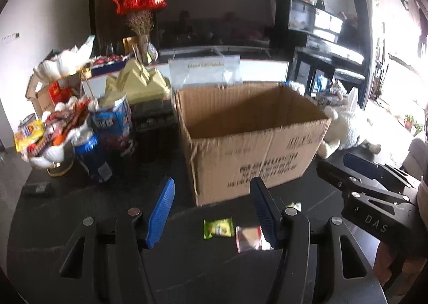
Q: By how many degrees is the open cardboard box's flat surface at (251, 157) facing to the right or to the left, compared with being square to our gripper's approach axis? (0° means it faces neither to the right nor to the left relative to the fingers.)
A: 16 degrees to the right.
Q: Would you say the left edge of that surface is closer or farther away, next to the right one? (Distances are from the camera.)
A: Closer.
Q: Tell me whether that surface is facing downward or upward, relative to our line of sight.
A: Downward.
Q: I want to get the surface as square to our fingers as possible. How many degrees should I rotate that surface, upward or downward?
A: Turn it 26 degrees upward.
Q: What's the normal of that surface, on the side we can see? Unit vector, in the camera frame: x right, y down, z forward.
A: x=0.26, y=0.70, z=-0.67
